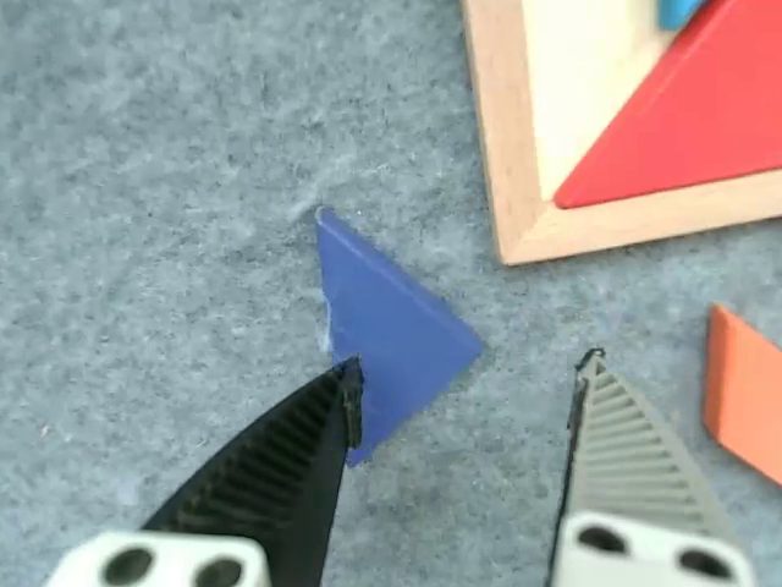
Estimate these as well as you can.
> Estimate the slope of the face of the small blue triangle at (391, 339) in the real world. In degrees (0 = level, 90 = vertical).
6 deg
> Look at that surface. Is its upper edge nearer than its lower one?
yep
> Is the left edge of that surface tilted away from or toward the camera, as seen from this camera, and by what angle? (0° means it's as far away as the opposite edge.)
8 deg away from the camera
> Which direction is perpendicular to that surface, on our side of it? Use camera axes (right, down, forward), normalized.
[-0.12, 0.41, -0.90]
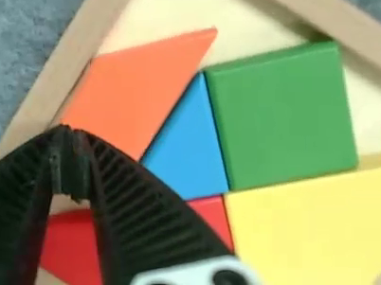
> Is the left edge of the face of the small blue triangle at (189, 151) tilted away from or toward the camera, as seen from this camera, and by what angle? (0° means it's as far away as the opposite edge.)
6 deg toward the camera
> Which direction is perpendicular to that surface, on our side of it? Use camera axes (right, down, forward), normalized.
[0.11, 0.30, -0.95]
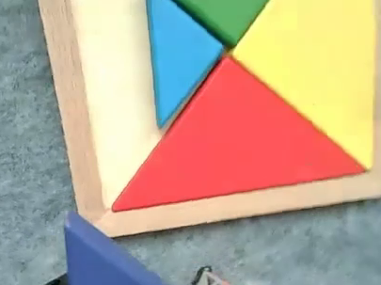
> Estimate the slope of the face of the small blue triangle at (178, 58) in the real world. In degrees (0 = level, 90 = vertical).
2 deg
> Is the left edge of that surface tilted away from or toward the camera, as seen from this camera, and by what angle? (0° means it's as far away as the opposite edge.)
7 deg toward the camera
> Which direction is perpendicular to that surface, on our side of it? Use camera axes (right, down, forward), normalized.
[0.15, 0.12, -0.98]
